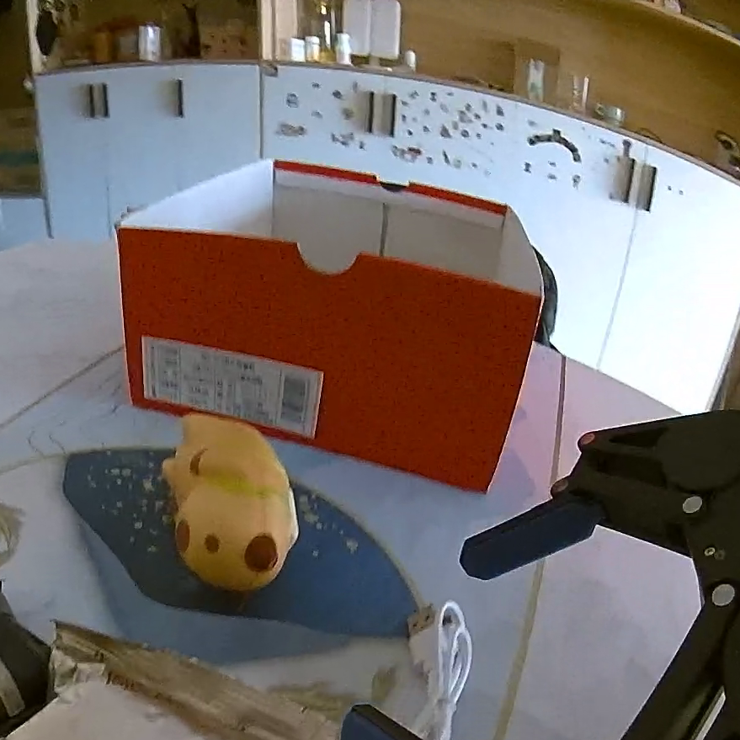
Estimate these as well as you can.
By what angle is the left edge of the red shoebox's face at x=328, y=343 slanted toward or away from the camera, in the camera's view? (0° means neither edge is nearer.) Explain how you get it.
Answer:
Normal (right, down, forward): x=-0.15, y=0.39, z=-0.91
Result: 13 degrees away from the camera
